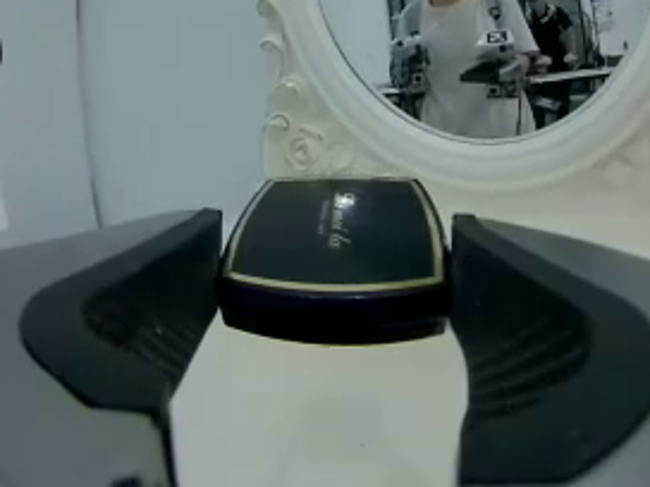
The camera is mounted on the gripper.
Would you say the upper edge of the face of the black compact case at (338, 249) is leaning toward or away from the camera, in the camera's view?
Away.

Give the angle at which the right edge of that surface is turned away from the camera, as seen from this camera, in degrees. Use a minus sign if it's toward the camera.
-2

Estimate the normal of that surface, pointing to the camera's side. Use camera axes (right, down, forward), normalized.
[-0.04, -0.63, -0.78]

